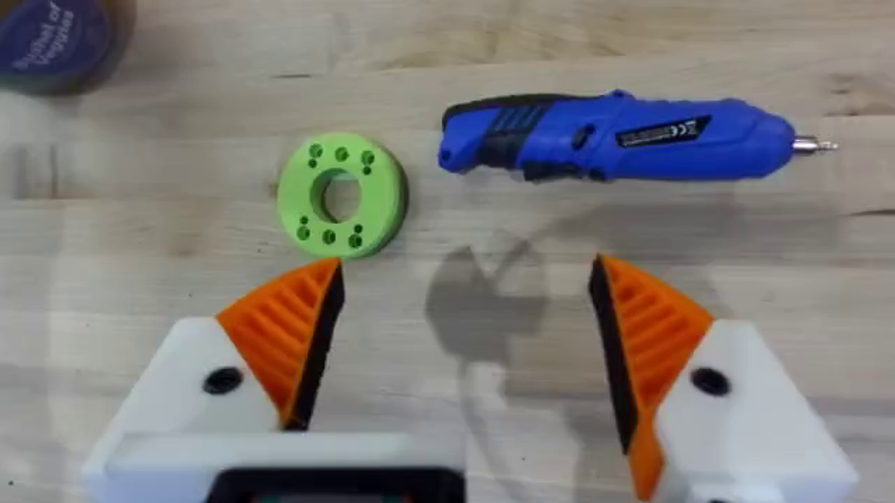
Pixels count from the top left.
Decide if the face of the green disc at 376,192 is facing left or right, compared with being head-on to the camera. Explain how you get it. Normal (right, down, forward): [-0.21, -0.01, -0.98]
Result: left
